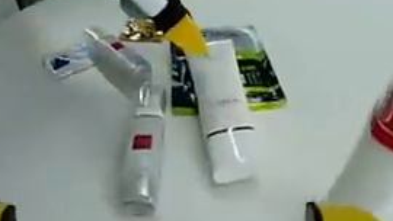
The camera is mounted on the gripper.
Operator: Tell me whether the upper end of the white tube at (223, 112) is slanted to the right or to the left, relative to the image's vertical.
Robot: Left.
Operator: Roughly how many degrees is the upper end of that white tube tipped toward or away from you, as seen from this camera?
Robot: 48 deg away.
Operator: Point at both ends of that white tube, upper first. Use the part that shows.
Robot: (209, 42) and (235, 182)
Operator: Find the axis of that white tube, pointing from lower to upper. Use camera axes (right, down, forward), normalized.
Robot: [-0.06, -0.69, 0.72]
